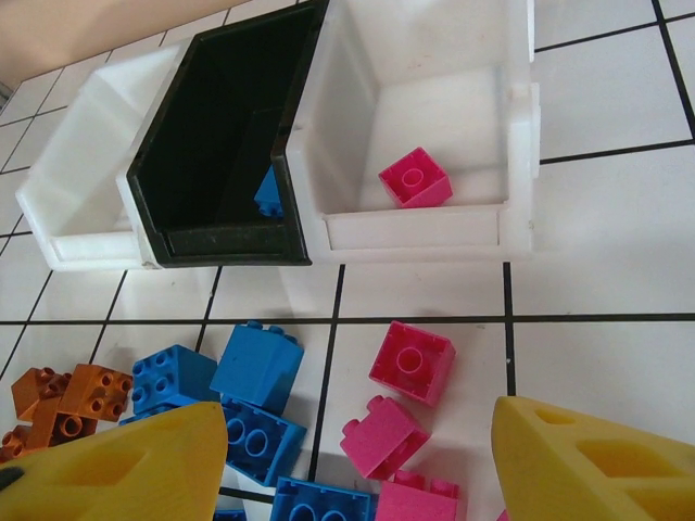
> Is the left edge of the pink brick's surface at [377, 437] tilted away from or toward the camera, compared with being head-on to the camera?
away
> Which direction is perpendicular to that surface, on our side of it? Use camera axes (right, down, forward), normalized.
[-0.37, -0.46, -0.81]
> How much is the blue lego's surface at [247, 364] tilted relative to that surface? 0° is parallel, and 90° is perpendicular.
0°
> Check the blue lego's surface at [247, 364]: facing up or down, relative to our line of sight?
up
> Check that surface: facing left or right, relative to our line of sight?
left
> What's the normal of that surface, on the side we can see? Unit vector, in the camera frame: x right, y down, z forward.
[-0.36, -0.46, -0.81]
